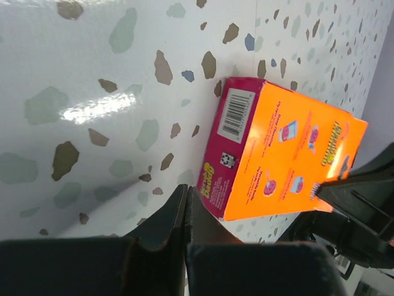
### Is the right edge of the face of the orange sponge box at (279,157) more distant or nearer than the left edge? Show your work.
Normal (right, down, forward): [0.51, 0.32, -0.80]
Result: more distant

